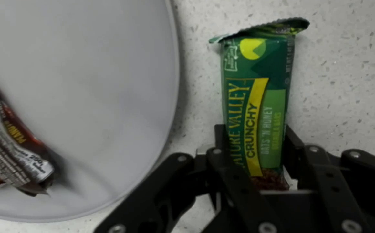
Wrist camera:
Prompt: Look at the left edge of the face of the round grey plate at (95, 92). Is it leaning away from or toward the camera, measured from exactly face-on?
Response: Away.

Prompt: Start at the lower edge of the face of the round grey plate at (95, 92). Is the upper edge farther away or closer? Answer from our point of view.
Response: Closer.

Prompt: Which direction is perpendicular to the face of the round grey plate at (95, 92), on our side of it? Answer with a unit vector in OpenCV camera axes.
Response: [-0.14, 0.35, -0.93]

